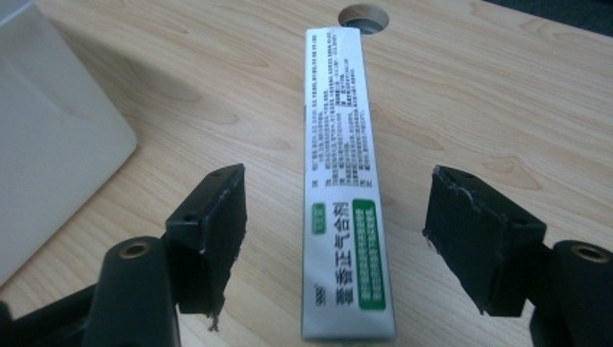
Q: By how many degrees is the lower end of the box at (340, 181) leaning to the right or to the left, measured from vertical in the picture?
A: 2° to the right
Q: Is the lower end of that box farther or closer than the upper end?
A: Closer
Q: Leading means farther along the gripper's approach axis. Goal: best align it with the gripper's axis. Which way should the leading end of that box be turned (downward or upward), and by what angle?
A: Turn it 43° downward
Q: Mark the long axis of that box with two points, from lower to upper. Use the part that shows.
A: (346, 339) and (334, 27)
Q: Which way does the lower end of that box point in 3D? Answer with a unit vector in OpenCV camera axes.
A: (-0.02, 0.87, -0.49)
